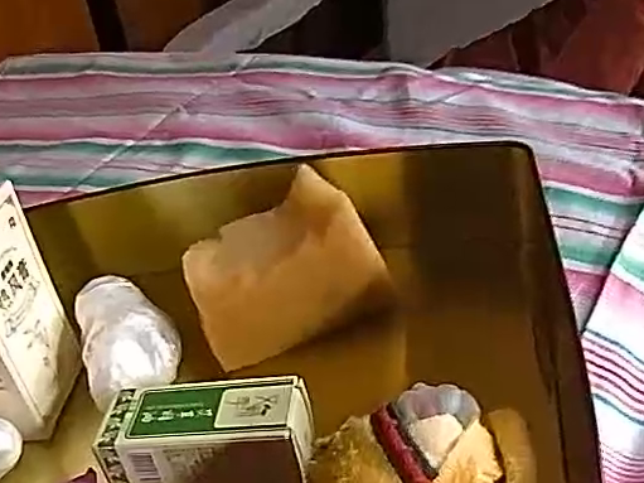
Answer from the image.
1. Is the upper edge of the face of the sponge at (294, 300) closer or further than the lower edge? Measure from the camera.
closer
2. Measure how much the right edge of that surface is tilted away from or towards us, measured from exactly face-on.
21 degrees away
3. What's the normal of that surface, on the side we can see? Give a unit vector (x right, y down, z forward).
(0.32, 0.51, -0.80)
